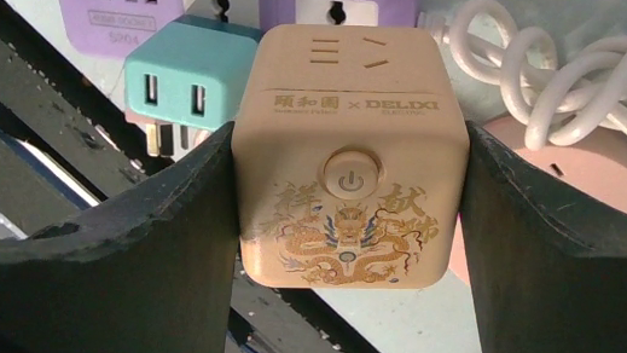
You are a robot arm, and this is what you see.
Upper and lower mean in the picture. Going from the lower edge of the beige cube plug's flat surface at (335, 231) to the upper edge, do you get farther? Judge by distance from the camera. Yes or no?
No
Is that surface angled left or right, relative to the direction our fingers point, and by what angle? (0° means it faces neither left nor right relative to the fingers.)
3 deg right
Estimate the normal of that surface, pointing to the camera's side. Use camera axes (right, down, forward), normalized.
x=-0.03, y=0.54, z=-0.84
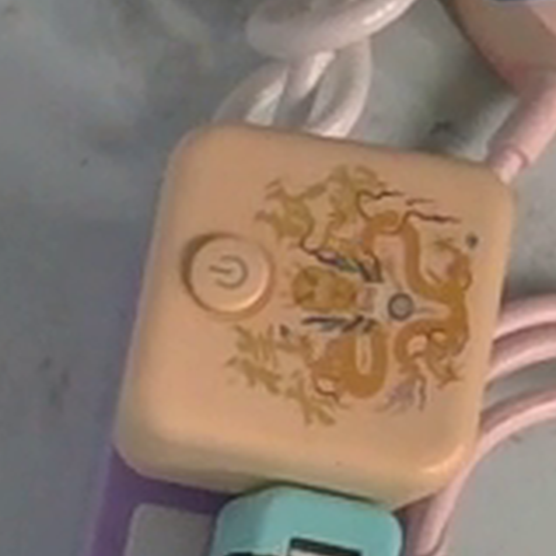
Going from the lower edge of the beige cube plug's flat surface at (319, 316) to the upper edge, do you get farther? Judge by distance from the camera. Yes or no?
Yes
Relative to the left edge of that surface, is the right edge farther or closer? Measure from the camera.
Farther
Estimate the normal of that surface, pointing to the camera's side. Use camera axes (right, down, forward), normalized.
x=0.14, y=-0.24, z=-0.96
